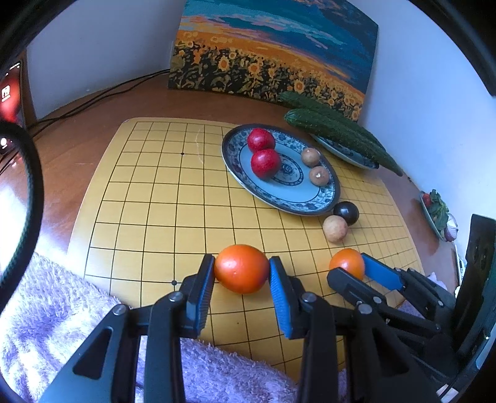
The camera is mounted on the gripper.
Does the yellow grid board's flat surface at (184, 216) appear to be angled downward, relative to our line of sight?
Nope.
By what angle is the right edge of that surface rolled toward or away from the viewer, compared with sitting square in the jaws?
Away by 14°.
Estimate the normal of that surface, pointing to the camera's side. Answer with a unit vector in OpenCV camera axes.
x=0.29, y=-0.60, z=-0.75
